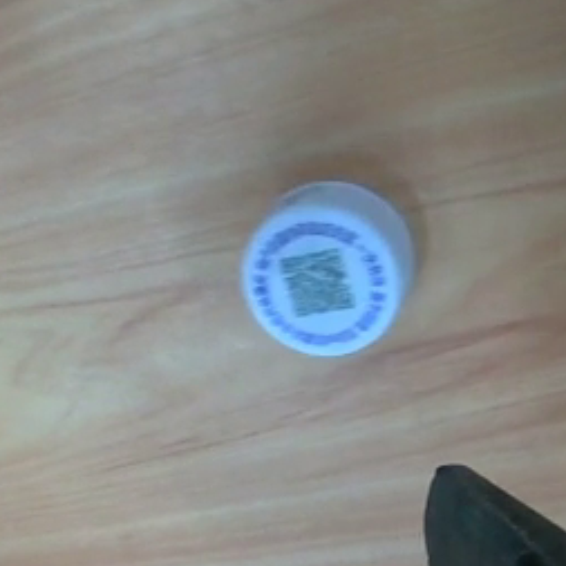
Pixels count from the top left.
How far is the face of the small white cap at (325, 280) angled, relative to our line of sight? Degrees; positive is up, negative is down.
-21
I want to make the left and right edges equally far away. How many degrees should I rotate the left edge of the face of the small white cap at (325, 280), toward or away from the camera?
turn it toward the camera by 13°
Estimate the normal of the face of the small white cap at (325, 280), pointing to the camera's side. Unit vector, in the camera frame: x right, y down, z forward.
(-0.25, 0.36, -0.90)
